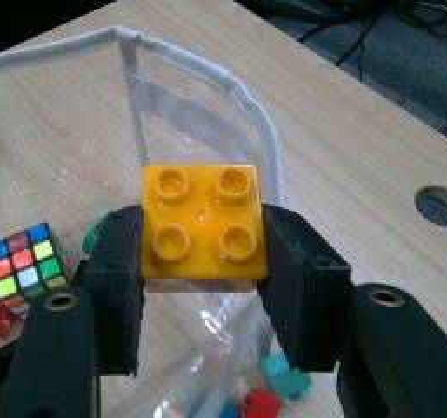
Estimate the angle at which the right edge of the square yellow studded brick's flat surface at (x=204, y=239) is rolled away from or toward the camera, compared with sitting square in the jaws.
2 degrees toward the camera
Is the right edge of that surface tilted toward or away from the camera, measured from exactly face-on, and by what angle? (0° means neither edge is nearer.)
3 degrees away from the camera
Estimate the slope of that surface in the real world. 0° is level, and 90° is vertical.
7 degrees
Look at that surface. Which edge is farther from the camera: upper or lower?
The upper edge
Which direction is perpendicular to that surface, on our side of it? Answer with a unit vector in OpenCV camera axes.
x=0.09, y=-0.42, z=-0.90
